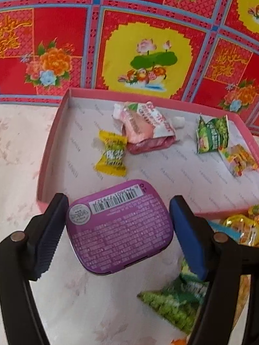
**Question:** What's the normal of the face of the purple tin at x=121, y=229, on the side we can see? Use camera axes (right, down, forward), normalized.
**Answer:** [0.09, -0.41, -0.91]

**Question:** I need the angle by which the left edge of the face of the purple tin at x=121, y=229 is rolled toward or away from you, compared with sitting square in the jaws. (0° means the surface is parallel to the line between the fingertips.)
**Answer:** 1 deg toward me

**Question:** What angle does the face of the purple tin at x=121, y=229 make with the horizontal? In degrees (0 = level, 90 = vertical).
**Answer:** 13 deg

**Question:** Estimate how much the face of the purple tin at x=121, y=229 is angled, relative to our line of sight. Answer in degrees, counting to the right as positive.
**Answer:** 3

